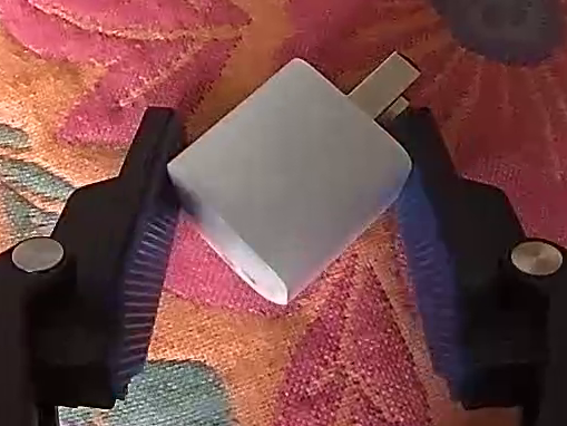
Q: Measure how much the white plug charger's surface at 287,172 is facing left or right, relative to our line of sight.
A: right by 7 degrees
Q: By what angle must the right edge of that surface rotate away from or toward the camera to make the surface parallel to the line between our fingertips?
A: turn it toward the camera by 5 degrees
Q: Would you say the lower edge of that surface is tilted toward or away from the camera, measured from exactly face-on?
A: toward
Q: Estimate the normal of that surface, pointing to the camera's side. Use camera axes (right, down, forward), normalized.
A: x=0.11, y=-0.24, z=-0.96
